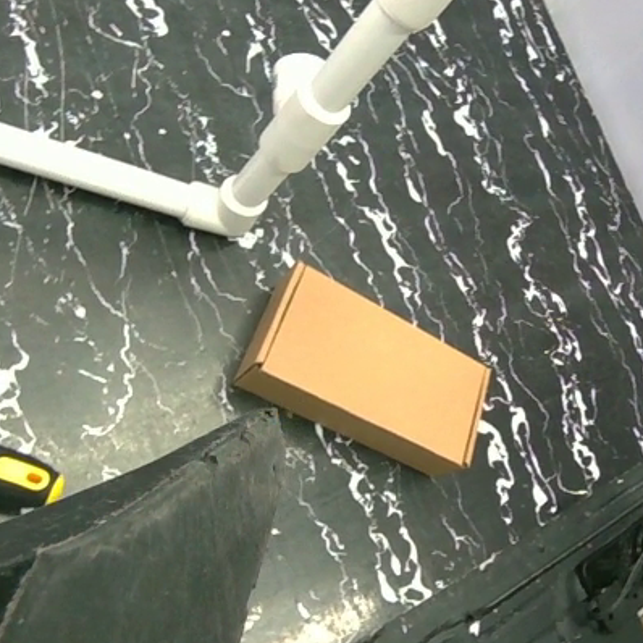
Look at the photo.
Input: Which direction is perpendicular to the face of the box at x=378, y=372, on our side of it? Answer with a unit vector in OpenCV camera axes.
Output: x=0.41, y=-0.33, z=-0.85
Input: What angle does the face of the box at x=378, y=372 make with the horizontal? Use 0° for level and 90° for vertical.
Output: 0°
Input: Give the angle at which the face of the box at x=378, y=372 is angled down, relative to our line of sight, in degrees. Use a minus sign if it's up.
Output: -18
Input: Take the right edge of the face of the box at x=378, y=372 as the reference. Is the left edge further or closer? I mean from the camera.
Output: closer
